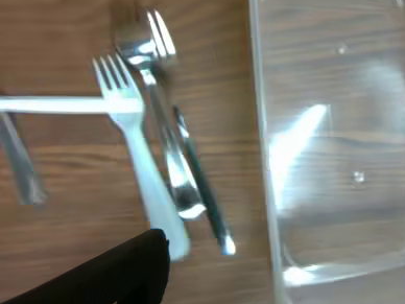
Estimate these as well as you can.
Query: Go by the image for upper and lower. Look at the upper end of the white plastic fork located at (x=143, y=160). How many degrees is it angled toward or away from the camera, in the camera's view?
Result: 9 degrees away from the camera
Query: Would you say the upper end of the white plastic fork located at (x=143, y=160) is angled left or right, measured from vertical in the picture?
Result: Left
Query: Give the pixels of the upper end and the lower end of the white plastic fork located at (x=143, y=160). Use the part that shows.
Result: (x=105, y=56) and (x=181, y=258)
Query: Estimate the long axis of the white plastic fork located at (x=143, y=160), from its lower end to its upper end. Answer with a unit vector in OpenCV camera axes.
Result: (-0.35, -0.93, 0.11)
